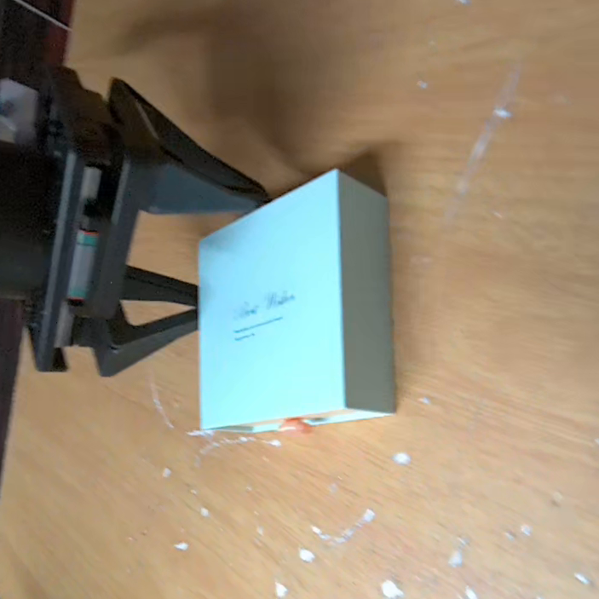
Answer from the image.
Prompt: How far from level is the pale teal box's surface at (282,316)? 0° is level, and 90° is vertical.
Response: 3°

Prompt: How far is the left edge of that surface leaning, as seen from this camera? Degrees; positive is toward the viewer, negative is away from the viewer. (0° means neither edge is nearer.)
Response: -43

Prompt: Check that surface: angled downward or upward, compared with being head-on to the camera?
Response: up

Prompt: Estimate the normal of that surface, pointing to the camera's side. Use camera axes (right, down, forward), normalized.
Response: [-0.64, -0.20, -0.74]

